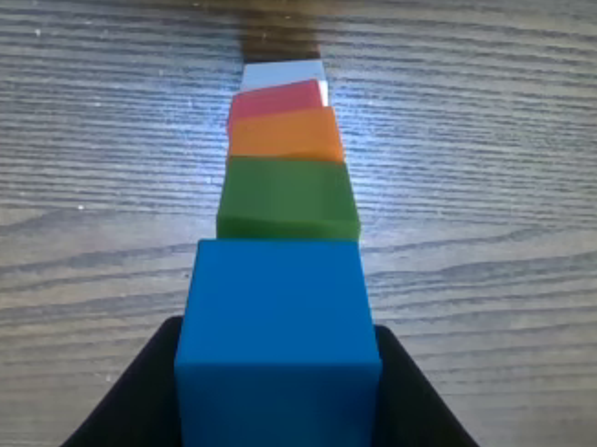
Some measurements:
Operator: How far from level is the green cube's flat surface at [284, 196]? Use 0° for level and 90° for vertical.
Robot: 83°
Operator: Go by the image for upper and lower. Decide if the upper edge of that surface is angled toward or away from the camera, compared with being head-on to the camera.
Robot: away from the camera
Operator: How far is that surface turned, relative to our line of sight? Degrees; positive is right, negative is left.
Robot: 2
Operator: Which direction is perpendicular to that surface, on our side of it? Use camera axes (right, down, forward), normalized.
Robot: [0.03, -0.81, -0.59]
